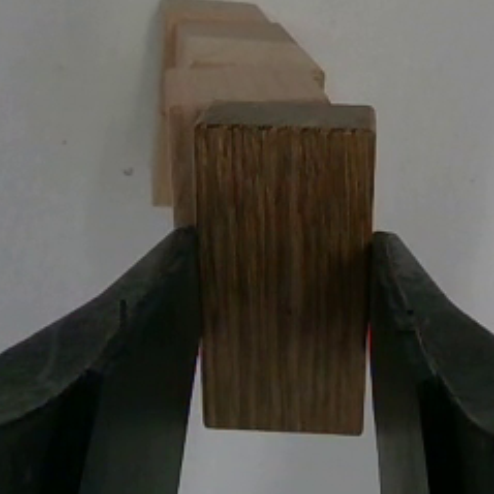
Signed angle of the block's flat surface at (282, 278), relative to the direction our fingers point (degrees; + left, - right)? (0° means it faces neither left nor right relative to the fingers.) 4
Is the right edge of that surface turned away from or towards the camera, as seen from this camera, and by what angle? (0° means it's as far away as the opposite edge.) 7° towards the camera
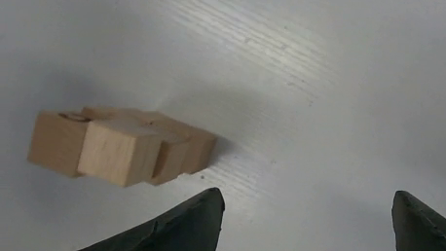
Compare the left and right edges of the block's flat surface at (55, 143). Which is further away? The left edge
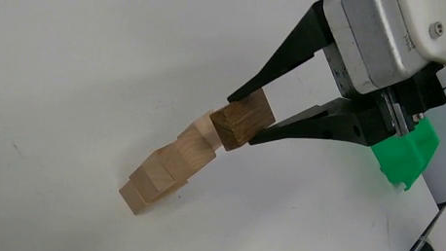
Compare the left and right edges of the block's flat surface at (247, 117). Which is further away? The right edge
